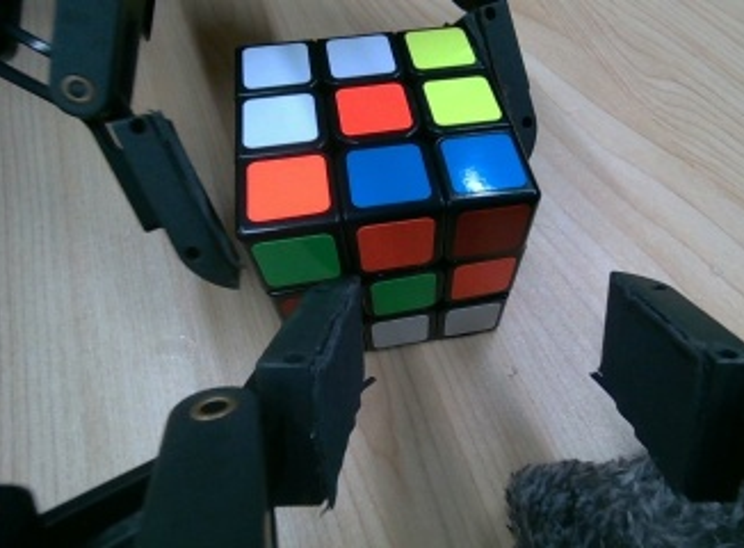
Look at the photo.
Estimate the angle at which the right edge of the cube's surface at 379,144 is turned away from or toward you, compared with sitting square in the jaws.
2° away
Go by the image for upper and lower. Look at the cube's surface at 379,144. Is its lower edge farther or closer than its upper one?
closer
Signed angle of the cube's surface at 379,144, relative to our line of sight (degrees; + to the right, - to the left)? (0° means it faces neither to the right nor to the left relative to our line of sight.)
-4
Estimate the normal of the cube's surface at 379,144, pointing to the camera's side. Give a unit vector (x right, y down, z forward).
(-0.07, -0.49, -0.87)
